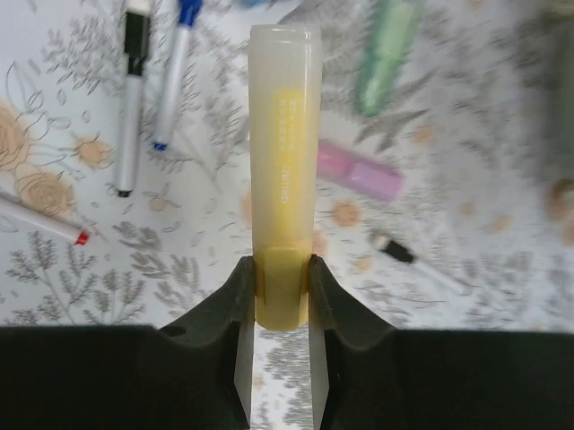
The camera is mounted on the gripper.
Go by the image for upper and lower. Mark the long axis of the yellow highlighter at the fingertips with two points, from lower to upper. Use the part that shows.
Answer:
column 282, row 329 and column 283, row 25
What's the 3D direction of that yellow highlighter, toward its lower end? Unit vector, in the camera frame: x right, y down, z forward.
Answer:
[-0.01, 0.93, 0.36]
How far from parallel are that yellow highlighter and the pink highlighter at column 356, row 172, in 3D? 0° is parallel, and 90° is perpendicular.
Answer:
67°
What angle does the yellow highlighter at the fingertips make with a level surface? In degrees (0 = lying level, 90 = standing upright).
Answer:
5°
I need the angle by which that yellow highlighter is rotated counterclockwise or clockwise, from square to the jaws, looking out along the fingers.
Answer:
0°
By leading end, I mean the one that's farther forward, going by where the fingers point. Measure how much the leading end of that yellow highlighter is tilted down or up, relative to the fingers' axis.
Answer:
up by 62°
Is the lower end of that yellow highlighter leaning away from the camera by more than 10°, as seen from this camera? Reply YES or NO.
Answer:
YES
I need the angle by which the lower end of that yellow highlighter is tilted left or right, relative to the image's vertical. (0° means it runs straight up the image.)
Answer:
0°
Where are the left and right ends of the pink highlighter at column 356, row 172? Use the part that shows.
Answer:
column 313, row 155 and column 399, row 191
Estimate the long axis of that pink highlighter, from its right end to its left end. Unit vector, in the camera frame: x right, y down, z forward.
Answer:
[-0.91, -0.32, -0.28]
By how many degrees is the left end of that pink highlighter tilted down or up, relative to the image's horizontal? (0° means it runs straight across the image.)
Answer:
up by 23°
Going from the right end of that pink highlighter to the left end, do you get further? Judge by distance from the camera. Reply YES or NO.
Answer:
NO
